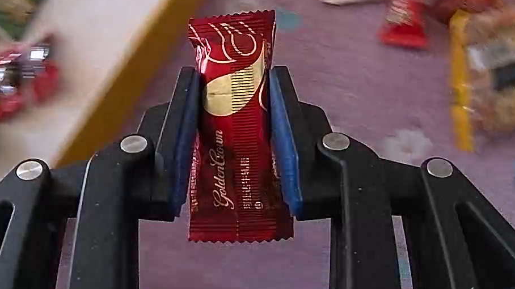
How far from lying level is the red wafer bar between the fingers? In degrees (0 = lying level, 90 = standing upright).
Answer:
0 deg
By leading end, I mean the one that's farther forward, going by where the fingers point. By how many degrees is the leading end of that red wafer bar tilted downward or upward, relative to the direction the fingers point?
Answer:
up by 34 deg
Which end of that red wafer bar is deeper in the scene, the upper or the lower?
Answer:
upper
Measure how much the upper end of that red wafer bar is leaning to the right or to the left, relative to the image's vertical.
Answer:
right by 1 deg
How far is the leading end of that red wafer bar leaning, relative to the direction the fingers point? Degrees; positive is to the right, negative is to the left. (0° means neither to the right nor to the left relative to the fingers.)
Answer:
1
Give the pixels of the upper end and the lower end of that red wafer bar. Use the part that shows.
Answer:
x=234, y=12 and x=231, y=242
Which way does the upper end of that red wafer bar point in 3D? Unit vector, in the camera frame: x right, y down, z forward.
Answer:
[-0.02, -0.96, 0.27]
